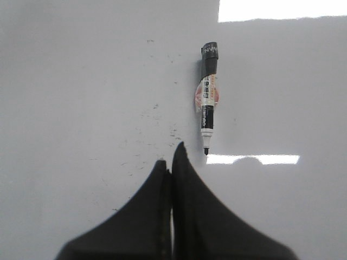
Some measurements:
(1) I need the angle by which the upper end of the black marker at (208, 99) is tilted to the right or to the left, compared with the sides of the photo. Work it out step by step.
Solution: Ends: upper (210, 42); lower (206, 154)
Result: 2 degrees right.
